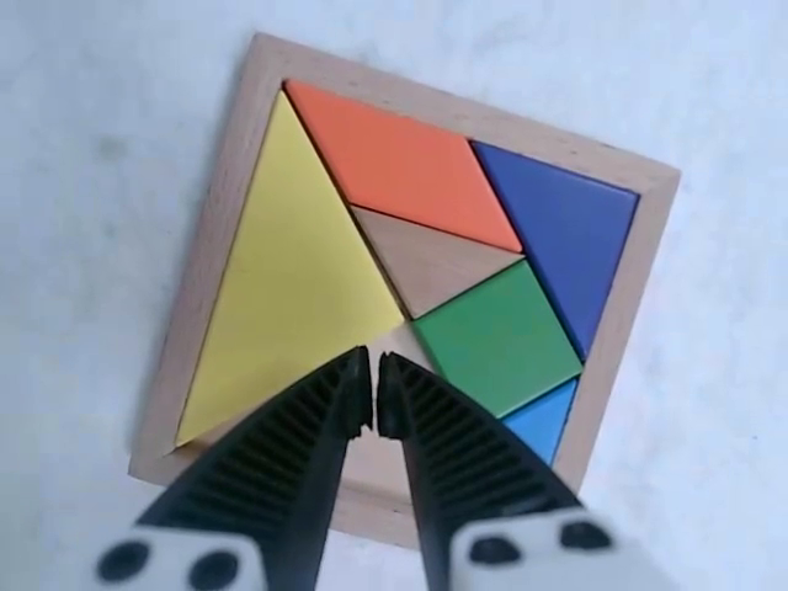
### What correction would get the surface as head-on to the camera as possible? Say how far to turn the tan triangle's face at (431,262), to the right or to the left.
turn it left by 6°

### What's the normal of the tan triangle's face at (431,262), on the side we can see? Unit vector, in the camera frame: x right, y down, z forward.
x=0.04, y=0.01, z=-1.00

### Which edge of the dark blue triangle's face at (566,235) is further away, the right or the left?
right

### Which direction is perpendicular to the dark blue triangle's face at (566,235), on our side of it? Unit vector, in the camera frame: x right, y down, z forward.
x=0.07, y=0.01, z=-1.00

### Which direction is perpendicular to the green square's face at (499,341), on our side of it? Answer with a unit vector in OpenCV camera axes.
x=0.05, y=0.03, z=-1.00

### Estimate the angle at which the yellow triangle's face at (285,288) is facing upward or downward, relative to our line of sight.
down by 3°

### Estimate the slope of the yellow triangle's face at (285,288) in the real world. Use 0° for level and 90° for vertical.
2°

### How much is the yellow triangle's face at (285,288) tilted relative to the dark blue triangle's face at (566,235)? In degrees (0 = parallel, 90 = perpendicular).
4°

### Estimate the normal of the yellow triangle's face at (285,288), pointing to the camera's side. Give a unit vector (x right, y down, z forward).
x=0.02, y=0.06, z=-1.00

